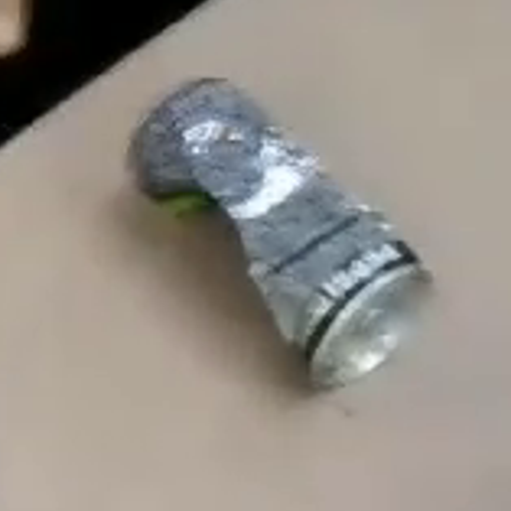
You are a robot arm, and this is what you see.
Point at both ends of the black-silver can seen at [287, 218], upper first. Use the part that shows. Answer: [172, 91] and [404, 342]
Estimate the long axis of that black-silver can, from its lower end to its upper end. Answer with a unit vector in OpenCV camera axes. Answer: (-0.61, -0.67, 0.41)
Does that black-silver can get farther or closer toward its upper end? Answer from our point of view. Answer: farther
